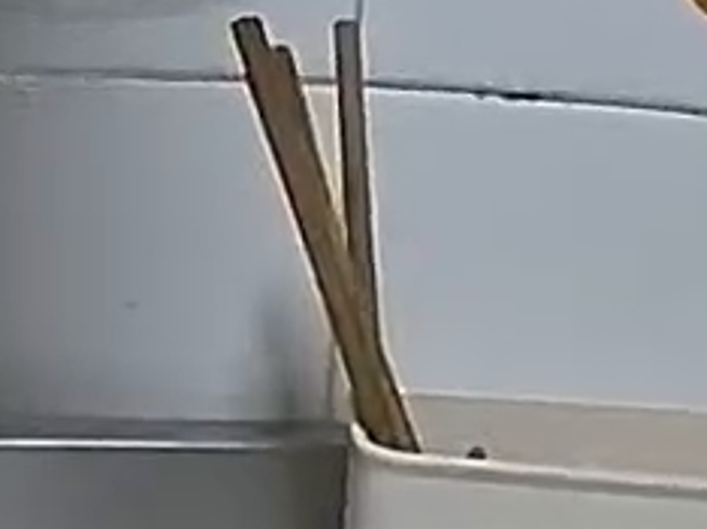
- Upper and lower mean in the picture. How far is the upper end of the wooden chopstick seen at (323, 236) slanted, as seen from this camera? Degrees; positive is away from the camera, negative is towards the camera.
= -5
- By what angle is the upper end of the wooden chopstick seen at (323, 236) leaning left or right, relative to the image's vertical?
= Left by 18°.
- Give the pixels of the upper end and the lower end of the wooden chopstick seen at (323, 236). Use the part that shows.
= (249, 16) and (395, 457)
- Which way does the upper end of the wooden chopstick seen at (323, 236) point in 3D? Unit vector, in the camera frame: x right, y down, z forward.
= (-0.31, -0.95, -0.10)
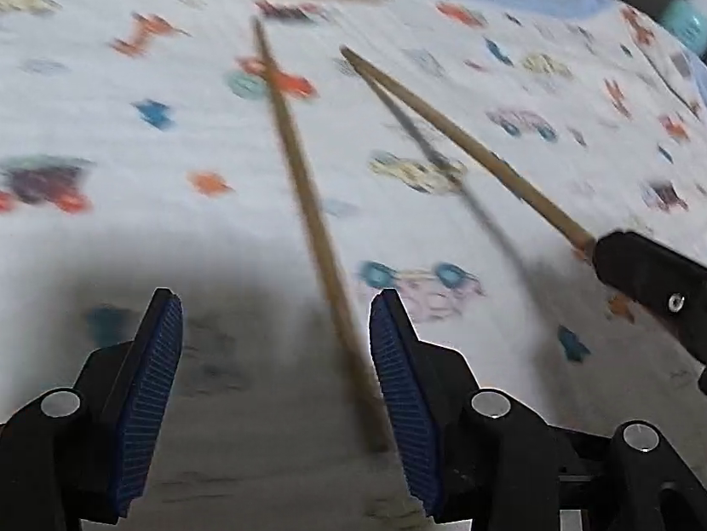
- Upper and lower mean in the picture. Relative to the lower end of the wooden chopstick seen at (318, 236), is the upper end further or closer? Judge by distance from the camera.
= Further.
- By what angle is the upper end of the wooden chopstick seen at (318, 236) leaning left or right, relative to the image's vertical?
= Left by 16°.
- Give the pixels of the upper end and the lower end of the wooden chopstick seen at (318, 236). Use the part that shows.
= (253, 20) and (380, 452)
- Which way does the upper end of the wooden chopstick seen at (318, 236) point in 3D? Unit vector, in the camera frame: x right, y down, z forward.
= (-0.27, -0.83, 0.49)
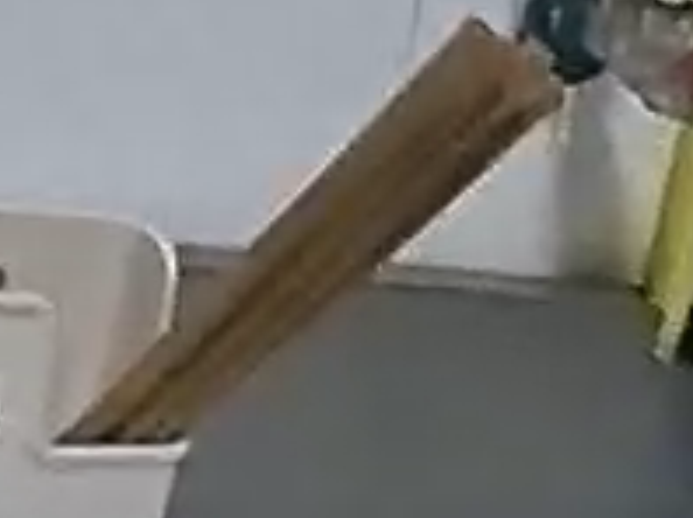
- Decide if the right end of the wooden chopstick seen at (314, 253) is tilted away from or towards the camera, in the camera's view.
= Towards the camera.
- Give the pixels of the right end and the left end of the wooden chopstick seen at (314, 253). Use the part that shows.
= (530, 44) and (93, 460)
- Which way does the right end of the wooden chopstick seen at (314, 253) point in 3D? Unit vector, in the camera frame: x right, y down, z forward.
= (0.66, -0.60, -0.46)
